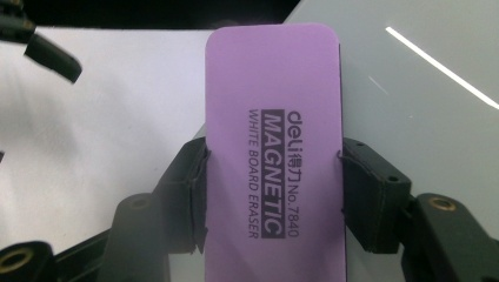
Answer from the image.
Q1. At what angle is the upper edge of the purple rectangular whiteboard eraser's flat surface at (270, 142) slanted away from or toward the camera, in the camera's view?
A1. Toward by 2 degrees.

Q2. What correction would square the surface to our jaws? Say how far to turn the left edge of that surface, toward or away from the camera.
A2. Turn it toward the camera by 5 degrees.

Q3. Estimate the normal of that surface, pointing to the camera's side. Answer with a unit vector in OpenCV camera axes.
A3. x=-0.09, y=0.03, z=-1.00

